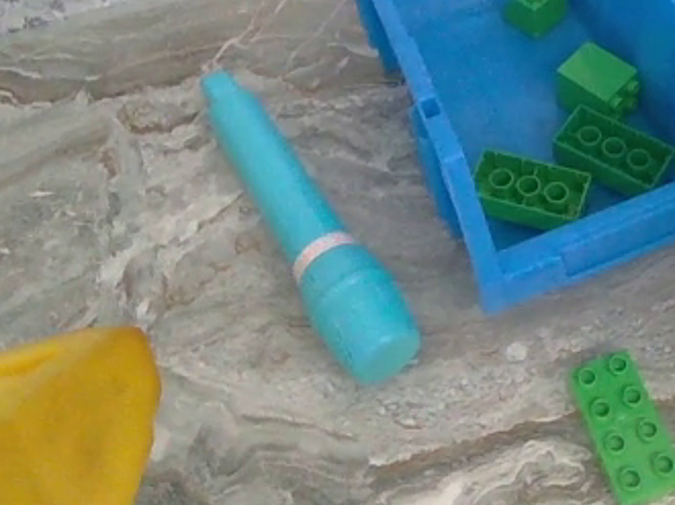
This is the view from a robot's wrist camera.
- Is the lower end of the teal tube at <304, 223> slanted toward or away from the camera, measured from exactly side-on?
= toward
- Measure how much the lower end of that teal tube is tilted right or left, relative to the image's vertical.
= 33 degrees right
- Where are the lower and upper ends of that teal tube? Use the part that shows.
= <399, 371> and <210, 75>
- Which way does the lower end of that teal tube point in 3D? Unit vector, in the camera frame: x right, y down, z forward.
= (0.44, 0.66, -0.60)
